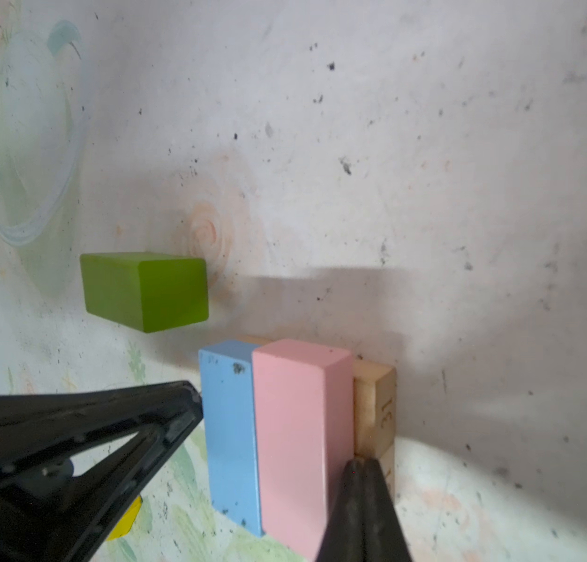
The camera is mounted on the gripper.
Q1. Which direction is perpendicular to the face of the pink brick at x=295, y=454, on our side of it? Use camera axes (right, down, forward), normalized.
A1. [-0.67, 0.09, -0.74]

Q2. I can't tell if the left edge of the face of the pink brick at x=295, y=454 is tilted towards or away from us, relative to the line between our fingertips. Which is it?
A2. away from us

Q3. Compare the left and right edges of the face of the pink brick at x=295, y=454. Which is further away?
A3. the left edge

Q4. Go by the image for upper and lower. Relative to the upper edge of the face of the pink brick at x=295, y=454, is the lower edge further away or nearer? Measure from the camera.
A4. further away

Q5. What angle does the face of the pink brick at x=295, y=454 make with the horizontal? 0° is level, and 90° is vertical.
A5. 2°

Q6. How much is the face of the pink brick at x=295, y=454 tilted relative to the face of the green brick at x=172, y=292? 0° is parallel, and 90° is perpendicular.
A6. 87°

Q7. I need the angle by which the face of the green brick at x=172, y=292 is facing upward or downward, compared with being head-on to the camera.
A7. downward by 7°

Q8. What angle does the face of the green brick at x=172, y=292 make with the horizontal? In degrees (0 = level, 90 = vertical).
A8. 89°

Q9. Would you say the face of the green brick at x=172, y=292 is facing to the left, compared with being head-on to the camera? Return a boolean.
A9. false

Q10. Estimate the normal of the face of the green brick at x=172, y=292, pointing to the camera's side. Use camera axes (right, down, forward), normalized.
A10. [0.72, 0.09, -0.69]

